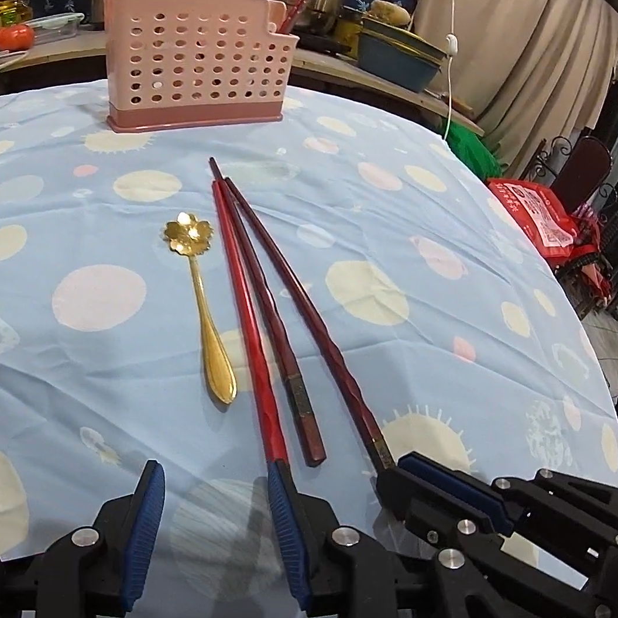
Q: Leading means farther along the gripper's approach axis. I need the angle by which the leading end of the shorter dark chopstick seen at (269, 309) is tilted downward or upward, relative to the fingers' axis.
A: 47° up
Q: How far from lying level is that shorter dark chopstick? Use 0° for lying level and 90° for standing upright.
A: 0°
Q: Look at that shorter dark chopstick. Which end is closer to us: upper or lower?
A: lower
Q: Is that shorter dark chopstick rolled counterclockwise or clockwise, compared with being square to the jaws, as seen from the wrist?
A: CCW
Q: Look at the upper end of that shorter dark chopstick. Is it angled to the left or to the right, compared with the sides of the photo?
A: left
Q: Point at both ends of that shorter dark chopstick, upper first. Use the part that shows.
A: (211, 158) and (318, 465)
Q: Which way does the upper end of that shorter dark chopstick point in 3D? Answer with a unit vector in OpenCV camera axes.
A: x=-0.32, y=-0.78, z=0.54
